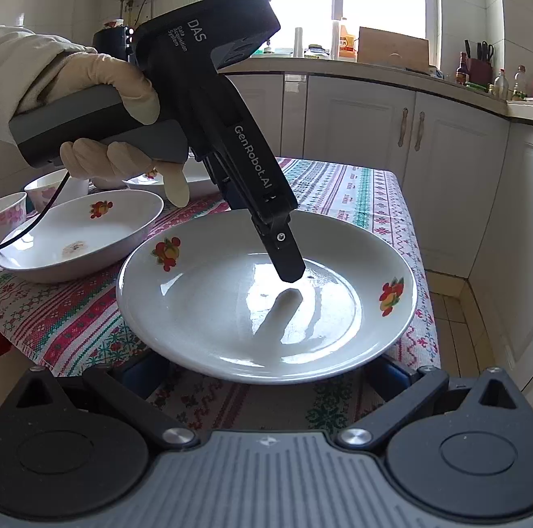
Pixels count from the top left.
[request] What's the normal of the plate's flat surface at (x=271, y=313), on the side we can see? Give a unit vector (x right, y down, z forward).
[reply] x=0.00, y=-0.84, z=-0.54
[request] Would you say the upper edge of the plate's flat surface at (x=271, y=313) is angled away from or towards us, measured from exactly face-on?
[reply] Away
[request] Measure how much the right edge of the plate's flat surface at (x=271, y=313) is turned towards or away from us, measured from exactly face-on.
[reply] 1° away
